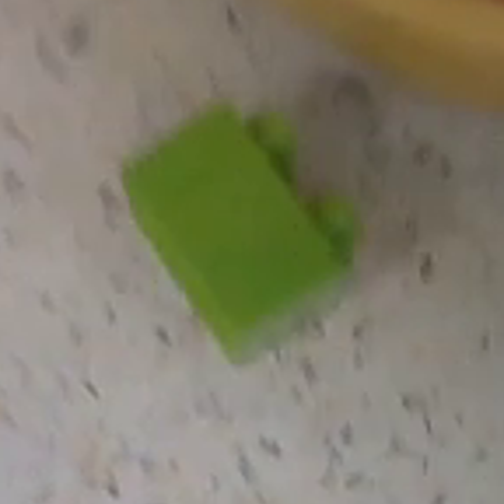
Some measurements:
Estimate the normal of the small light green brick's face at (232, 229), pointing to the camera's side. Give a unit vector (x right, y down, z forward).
[-0.02, -0.18, -0.98]

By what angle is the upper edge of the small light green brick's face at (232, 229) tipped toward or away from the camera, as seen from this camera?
11 deg away

